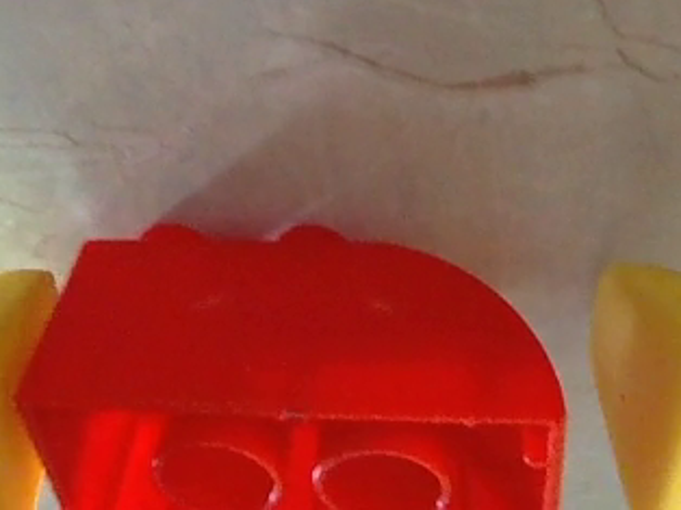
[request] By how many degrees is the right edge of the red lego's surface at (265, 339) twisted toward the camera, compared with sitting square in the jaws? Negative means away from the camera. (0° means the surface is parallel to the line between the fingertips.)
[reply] 1
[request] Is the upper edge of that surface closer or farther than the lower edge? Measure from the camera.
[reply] Farther
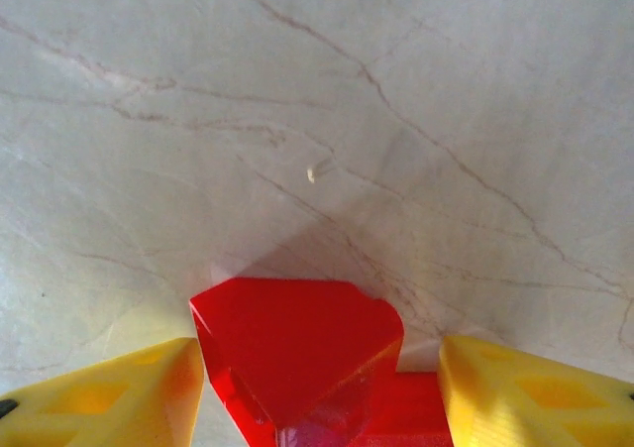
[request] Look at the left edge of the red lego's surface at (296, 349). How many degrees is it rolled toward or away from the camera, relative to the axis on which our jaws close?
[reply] 2° toward
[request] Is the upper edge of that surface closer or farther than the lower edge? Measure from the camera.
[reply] Farther
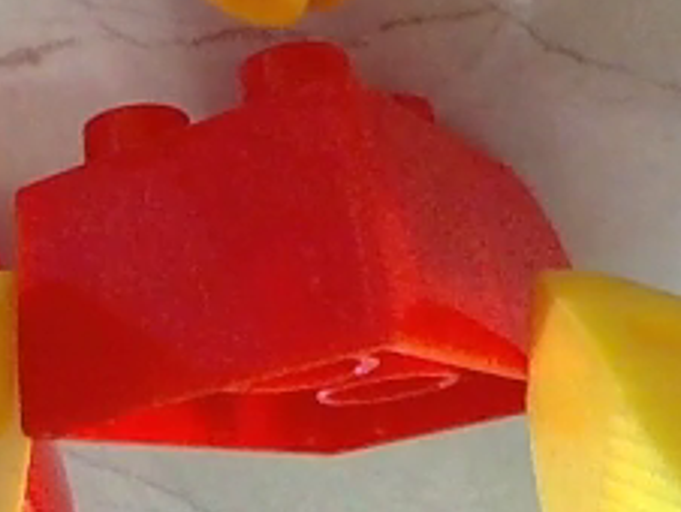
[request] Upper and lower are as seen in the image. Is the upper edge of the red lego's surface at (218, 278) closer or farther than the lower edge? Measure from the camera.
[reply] Farther
